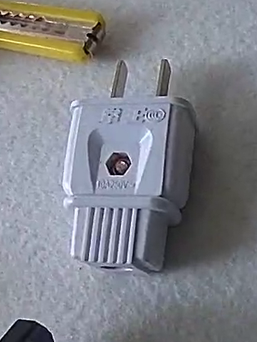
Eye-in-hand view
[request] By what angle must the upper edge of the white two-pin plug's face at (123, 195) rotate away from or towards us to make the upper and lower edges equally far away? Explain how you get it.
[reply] Normal (right, down, forward): (-0.29, -0.30, -0.91)
Result: turn it towards us by 16 degrees
